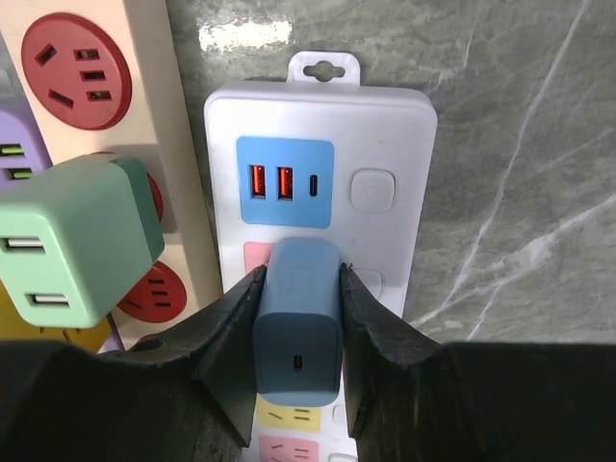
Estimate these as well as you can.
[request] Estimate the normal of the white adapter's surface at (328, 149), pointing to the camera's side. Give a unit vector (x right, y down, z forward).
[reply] x=-0.11, y=0.48, z=-0.87
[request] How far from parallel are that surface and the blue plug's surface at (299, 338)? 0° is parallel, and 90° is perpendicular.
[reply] 5°
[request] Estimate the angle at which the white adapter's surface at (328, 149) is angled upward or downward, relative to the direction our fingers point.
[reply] 22° up
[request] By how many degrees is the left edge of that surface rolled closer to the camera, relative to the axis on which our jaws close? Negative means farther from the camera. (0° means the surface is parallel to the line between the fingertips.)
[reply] -5
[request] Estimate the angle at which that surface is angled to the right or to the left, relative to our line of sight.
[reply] 4° left
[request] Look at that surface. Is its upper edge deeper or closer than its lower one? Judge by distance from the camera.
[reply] closer
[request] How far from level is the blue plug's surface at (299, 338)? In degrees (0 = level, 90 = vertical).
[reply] 5°
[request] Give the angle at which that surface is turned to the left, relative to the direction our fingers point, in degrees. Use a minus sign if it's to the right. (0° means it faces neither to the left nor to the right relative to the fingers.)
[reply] 2
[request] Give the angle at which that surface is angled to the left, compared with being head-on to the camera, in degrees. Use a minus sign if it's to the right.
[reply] 5
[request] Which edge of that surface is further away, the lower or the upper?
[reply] lower
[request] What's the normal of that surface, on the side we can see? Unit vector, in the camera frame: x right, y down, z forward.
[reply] x=-0.05, y=0.43, z=-0.90
